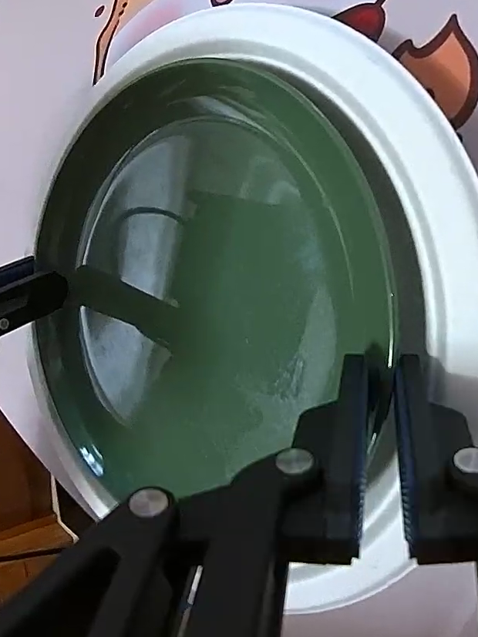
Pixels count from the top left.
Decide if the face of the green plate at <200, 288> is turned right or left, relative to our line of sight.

left

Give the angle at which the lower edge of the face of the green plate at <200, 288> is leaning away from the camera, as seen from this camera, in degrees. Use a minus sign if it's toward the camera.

3

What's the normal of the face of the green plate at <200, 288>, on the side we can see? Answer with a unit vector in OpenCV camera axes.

(-0.60, 0.10, -0.79)

